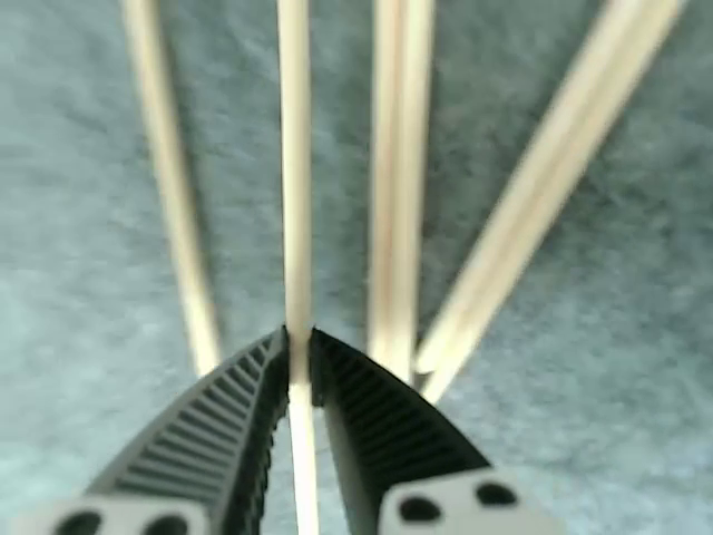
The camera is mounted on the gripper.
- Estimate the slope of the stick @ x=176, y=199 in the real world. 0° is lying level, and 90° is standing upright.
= 0°
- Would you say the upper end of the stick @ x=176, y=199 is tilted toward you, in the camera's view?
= Yes
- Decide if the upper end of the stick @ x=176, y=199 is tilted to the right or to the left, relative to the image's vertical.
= Left
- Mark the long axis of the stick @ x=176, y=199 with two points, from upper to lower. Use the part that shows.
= x=138, y=0 and x=209, y=373
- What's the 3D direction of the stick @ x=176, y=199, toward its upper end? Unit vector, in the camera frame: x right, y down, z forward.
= [-0.06, -0.94, -0.34]
